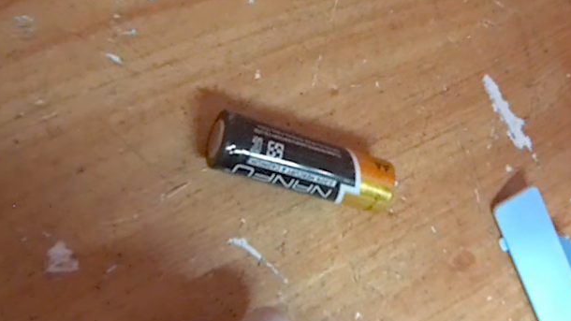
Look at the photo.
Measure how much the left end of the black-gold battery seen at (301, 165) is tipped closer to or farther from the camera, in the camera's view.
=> Closer to the camera by 23 deg
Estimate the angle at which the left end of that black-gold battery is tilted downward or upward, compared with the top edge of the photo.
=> Upward by 17 deg
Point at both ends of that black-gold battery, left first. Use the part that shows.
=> (208, 136) and (393, 193)
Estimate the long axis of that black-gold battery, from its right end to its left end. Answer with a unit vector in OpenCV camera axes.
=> x=-0.90, y=-0.26, z=-0.35
